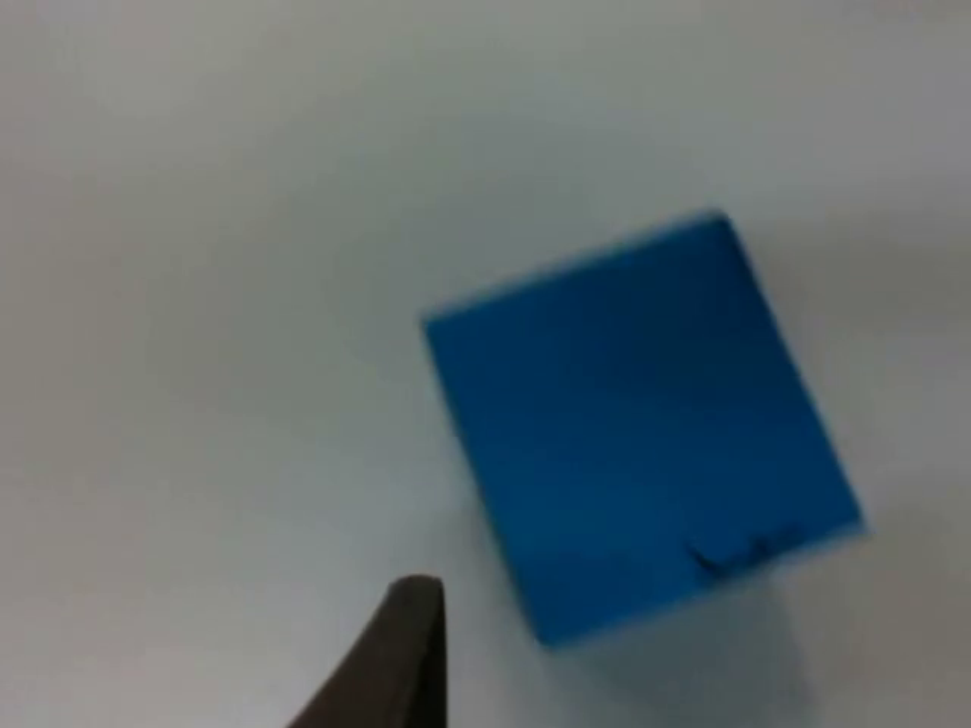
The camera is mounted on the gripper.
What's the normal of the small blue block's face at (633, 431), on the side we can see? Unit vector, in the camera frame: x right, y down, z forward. [0.01, -0.21, -0.98]
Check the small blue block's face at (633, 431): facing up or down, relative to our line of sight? Up
